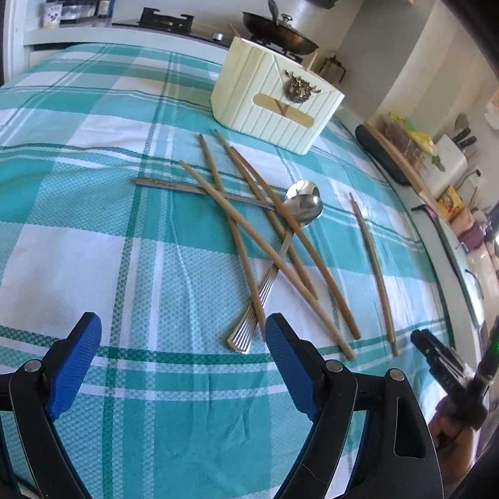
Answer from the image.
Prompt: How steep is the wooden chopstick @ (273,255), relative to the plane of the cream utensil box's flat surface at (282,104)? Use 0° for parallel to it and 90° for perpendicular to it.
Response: 45 degrees.

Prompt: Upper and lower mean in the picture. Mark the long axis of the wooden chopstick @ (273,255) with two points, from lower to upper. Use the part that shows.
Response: (354,358) and (180,160)

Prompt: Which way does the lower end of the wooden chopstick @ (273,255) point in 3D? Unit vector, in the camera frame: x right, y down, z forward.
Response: [0.67, 0.74, -0.05]

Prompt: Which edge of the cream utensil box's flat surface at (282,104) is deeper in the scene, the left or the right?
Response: Right.

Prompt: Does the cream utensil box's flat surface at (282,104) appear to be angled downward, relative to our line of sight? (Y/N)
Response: Y

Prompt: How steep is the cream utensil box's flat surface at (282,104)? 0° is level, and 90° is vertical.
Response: 89 degrees.

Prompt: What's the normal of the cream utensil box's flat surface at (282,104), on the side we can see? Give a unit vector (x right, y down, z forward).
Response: [0.10, 0.84, -0.54]

